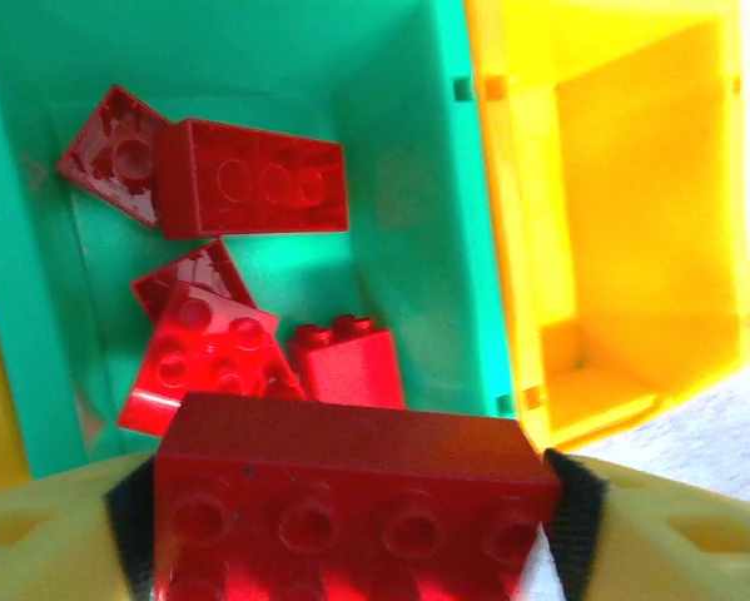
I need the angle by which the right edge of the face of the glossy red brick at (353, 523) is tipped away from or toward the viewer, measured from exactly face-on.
away from the viewer by 3°
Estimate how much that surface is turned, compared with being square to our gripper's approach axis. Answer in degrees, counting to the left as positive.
-3
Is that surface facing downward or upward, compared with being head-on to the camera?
downward
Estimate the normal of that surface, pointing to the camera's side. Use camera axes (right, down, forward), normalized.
x=0.08, y=0.27, z=-0.96
